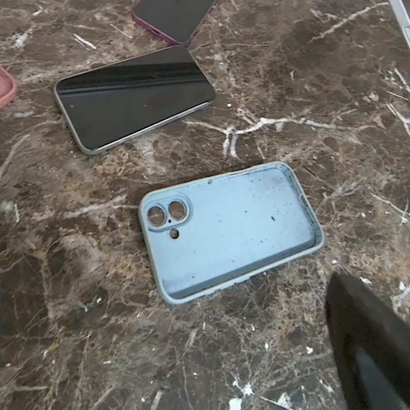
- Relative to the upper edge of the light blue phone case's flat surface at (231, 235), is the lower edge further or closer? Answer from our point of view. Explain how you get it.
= Normal (right, down, forward): x=0.36, y=-0.33, z=-0.87
Result: closer
